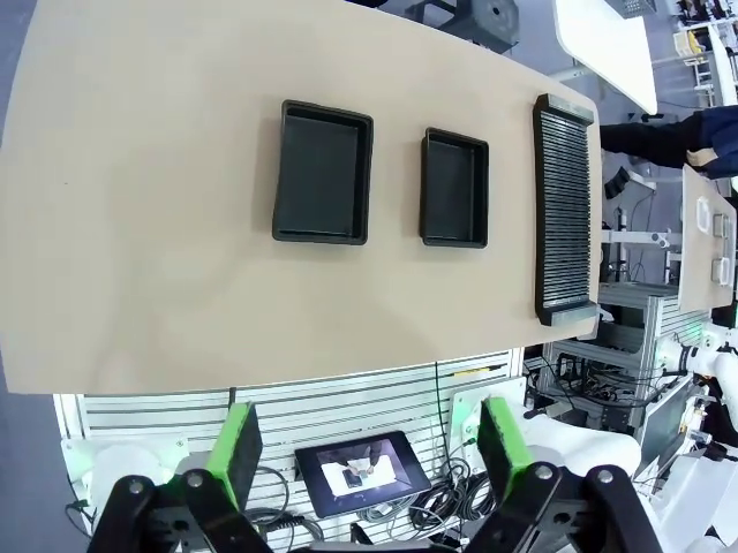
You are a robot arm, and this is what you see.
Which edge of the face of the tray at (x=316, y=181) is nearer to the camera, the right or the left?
Left.

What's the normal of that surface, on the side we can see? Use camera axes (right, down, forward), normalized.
[0.46, 0.09, -0.88]

